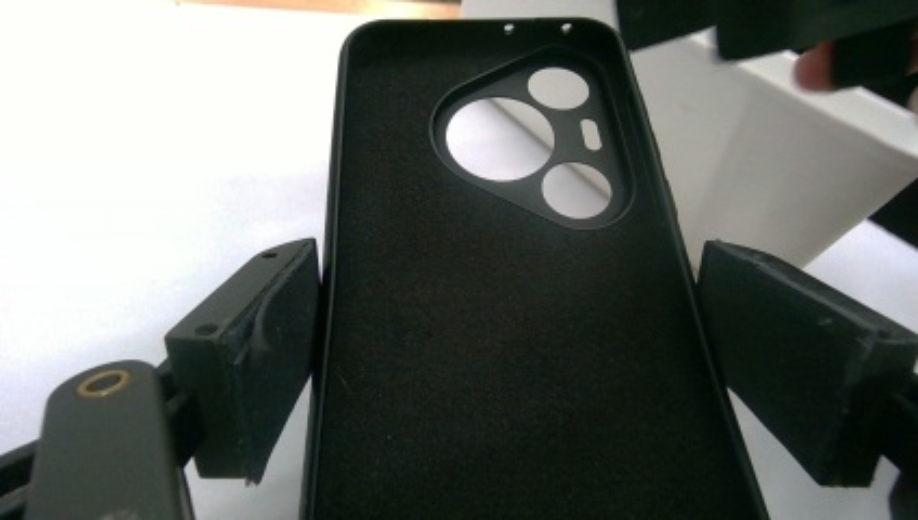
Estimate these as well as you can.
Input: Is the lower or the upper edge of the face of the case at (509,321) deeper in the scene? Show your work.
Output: Normal (right, down, forward): [0.02, -0.37, -0.93]
Result: the upper edge
